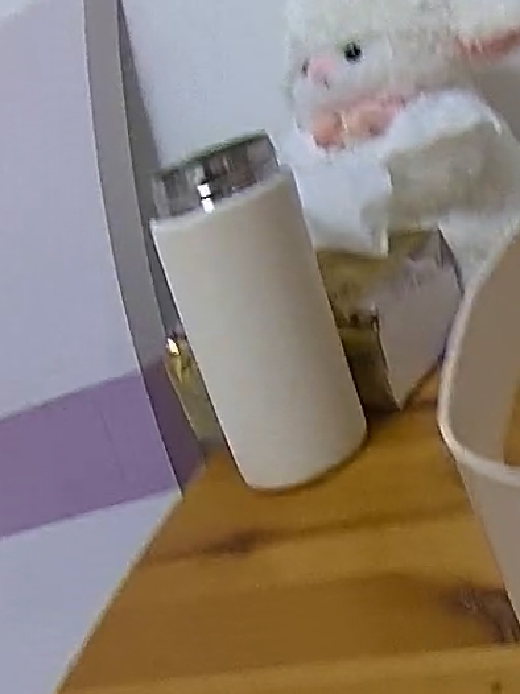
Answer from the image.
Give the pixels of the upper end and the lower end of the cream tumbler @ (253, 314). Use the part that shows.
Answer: (210, 147) and (306, 481)
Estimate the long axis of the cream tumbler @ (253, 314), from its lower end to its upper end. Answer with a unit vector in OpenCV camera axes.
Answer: (-0.32, -0.90, -0.31)
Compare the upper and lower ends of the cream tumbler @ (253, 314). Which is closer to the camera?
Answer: upper
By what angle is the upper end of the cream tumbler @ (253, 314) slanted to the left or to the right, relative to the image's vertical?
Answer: left by 16 degrees
